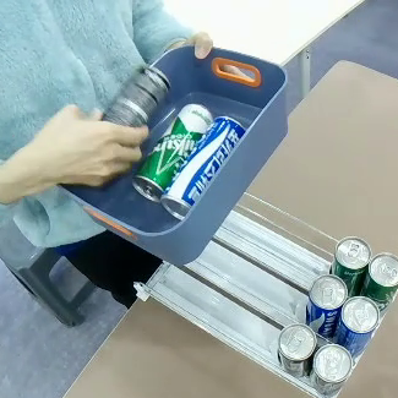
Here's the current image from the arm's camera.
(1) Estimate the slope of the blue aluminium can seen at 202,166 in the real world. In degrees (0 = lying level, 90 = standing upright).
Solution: 3°
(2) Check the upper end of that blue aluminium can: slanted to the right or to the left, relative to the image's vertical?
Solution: Right
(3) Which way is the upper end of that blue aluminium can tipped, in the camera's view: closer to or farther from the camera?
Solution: Farther
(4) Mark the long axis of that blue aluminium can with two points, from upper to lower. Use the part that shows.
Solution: 234,120 and 170,214
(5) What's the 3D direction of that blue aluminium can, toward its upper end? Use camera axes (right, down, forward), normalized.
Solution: x=0.50, y=-0.78, z=0.38
